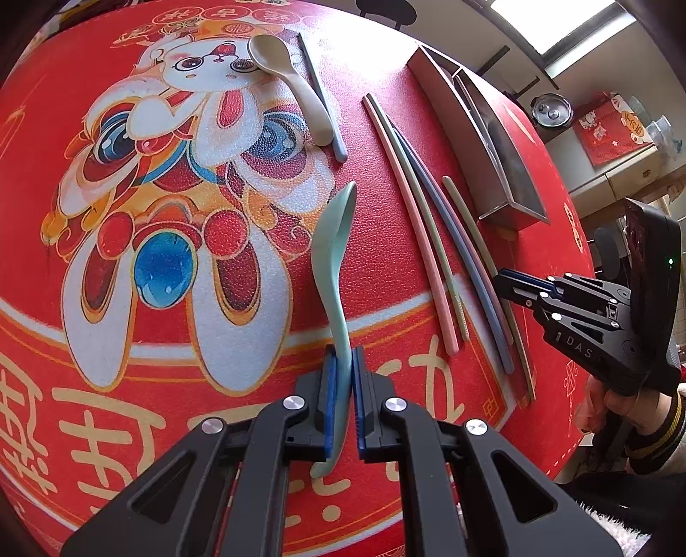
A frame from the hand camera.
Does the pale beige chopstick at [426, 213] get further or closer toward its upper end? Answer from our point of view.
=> further
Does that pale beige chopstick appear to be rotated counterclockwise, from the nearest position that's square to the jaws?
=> yes
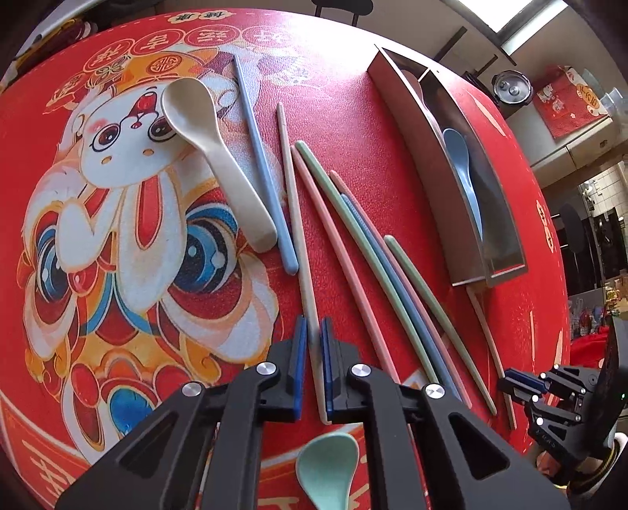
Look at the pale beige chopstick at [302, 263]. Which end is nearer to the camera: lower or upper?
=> the lower end
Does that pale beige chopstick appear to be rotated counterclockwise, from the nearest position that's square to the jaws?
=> yes
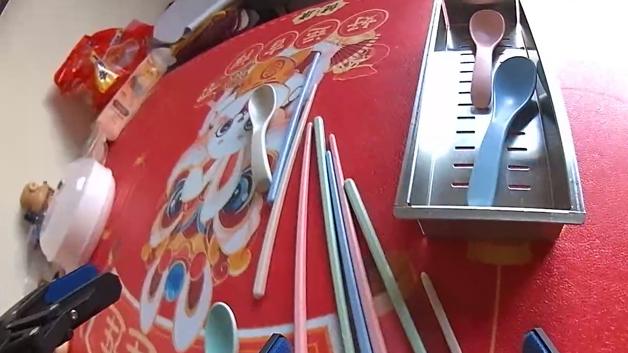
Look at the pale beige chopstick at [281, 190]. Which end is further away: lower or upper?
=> the upper end
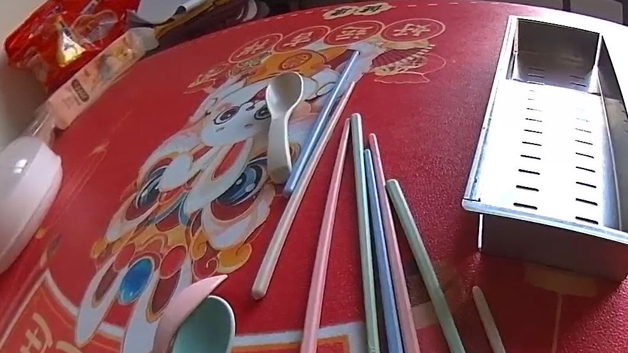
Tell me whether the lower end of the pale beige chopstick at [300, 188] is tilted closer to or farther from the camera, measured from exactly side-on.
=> closer to the camera
